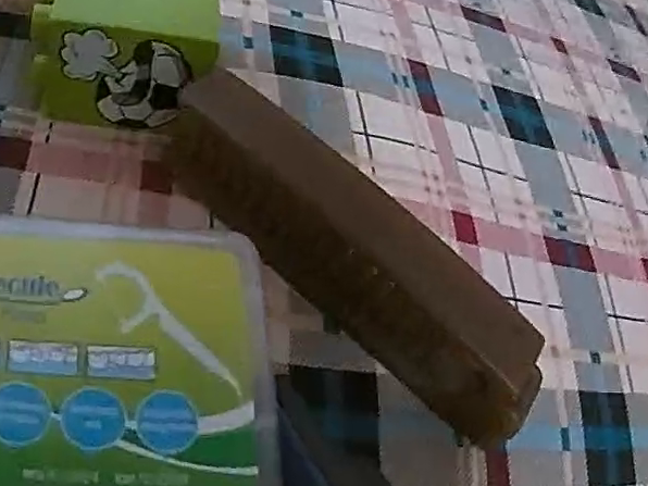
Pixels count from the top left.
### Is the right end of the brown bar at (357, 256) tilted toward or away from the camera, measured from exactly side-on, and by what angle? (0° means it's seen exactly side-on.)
2° toward.

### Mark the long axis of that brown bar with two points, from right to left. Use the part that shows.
(527, 417) and (173, 105)

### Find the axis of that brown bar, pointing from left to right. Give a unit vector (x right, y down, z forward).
x=0.77, y=0.64, z=-0.08

